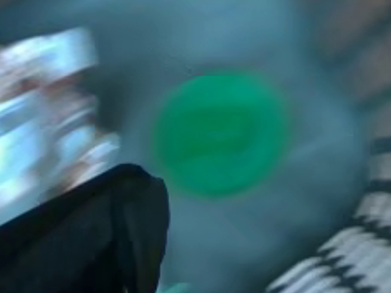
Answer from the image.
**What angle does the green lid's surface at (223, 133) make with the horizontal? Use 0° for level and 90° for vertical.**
5 deg

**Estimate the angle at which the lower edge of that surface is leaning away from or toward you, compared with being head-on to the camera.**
toward me by 3 deg

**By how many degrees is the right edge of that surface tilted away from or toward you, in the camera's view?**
0 deg

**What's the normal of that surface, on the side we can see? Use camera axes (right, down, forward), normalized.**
(-0.05, -0.04, -1.00)

